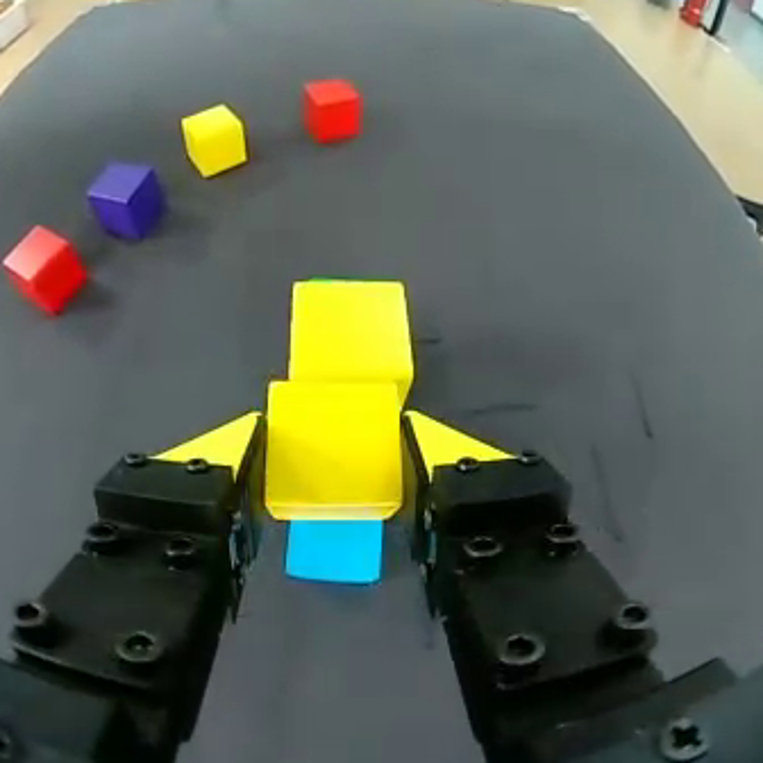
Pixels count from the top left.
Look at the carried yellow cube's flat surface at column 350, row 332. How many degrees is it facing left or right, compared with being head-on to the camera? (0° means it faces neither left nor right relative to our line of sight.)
Right by 1°.
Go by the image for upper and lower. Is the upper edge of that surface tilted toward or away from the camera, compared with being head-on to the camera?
Away.
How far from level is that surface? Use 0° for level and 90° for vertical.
1°.
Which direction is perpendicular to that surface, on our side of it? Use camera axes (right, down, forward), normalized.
x=0.07, y=-0.44, z=-0.90
